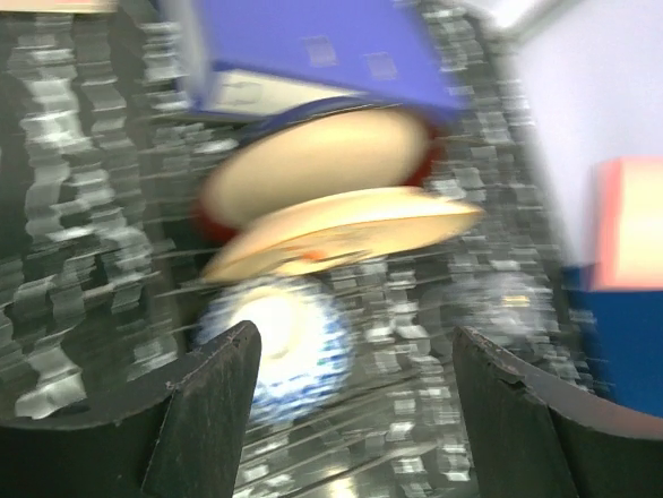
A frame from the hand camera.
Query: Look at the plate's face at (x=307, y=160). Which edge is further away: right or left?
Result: right
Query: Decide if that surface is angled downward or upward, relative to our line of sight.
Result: down
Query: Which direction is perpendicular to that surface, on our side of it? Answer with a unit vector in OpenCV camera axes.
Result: [0.33, 0.88, -0.33]
